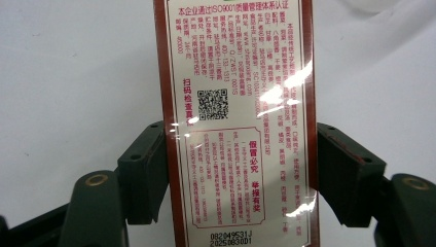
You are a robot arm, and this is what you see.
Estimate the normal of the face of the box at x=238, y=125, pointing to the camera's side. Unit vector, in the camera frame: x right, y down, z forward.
x=-0.01, y=0.10, z=-1.00

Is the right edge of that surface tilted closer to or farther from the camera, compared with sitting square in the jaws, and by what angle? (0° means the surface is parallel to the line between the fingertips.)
0 deg

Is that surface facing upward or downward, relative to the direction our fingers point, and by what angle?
12 deg up

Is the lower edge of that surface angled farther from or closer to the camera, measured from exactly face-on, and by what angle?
6 deg farther

